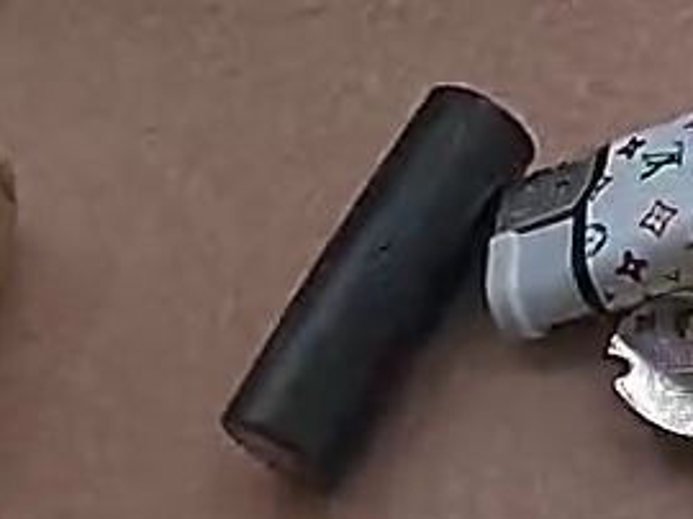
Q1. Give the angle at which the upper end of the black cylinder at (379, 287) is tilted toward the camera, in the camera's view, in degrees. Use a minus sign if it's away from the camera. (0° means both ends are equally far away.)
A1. -18

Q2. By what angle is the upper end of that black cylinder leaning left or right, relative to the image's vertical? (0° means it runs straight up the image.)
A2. 29° right

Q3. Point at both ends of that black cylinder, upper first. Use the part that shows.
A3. (489, 96) and (274, 482)

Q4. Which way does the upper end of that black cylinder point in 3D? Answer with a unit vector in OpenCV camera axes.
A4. (0.47, -0.83, 0.31)

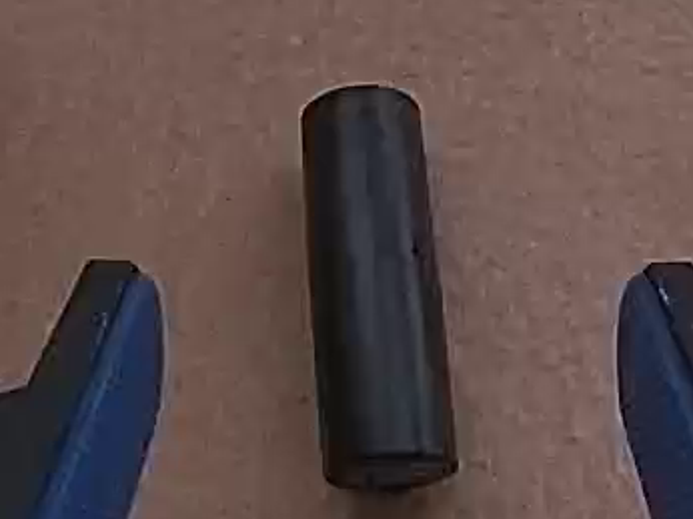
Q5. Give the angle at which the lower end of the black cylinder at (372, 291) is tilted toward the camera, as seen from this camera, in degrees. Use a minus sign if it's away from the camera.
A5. 24

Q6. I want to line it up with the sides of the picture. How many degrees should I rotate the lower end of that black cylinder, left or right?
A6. turn it 4° left

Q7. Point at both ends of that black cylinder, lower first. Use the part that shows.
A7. (386, 496) and (359, 85)

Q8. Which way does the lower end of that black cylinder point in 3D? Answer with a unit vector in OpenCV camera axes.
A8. (0.05, 0.91, -0.42)

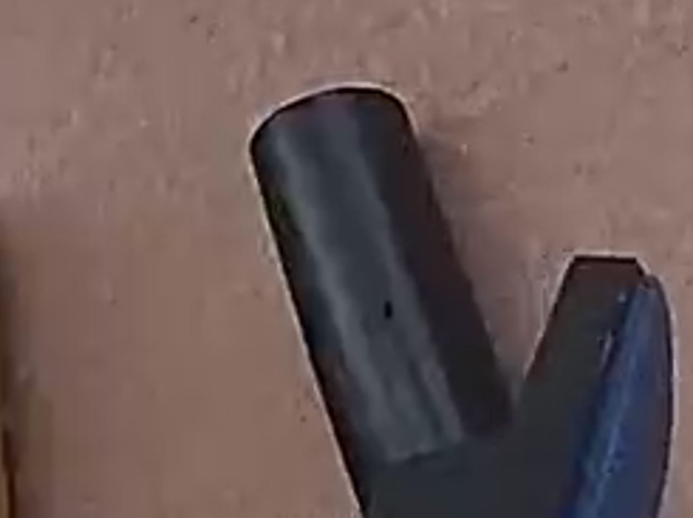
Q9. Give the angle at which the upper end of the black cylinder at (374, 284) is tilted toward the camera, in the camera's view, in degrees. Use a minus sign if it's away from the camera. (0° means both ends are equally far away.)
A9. -23

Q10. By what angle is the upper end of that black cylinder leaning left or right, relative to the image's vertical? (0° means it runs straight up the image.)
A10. 17° left

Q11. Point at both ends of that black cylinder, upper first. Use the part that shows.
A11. (316, 92) and (437, 475)

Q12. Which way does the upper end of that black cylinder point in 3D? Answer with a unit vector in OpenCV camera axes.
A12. (-0.26, -0.88, 0.40)

